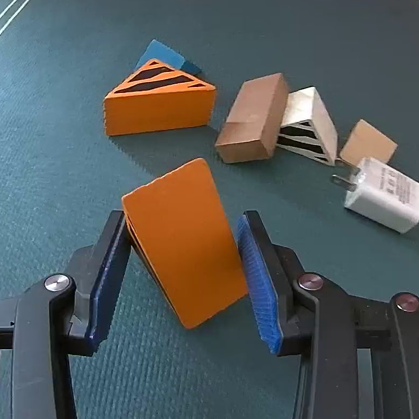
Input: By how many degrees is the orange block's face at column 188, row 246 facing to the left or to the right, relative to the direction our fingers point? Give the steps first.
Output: Normal (right, down, forward): (0.43, 0.26, -0.86)
Fingers: (-0.07, -0.48, 0.88)
Result: right by 22°
